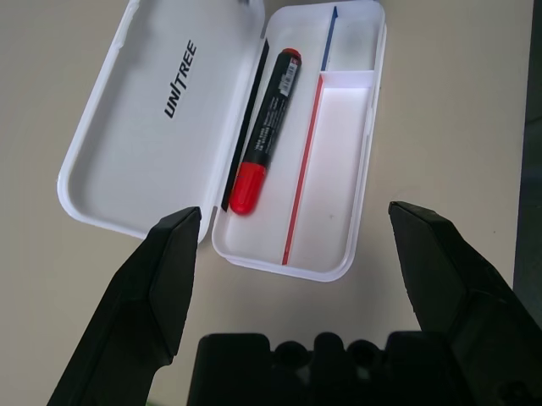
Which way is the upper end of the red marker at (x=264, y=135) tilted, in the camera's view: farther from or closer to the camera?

farther from the camera

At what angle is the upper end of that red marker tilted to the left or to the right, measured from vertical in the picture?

to the right by 18 deg

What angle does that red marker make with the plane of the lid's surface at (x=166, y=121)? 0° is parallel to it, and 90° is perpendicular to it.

6 deg

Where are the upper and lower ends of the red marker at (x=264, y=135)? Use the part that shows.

(x=293, y=49) and (x=238, y=214)

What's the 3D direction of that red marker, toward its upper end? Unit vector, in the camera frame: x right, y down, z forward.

(0.29, -0.94, 0.19)

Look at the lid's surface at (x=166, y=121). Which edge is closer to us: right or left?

the left edge

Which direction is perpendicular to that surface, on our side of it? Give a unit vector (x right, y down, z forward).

(0.82, 0.02, -0.58)

